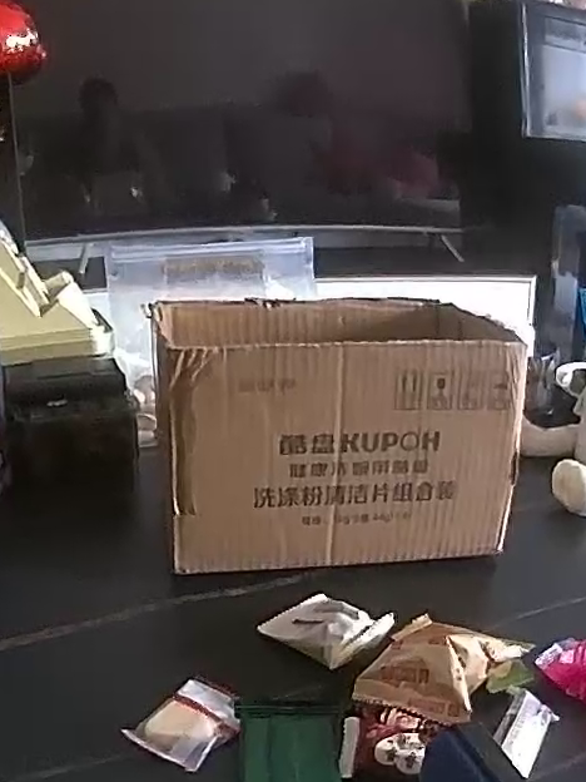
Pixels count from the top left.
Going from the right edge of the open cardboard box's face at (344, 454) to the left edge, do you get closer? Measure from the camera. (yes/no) yes
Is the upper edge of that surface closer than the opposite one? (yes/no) yes
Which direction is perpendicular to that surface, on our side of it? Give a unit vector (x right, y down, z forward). (0.20, 0.30, -0.93)
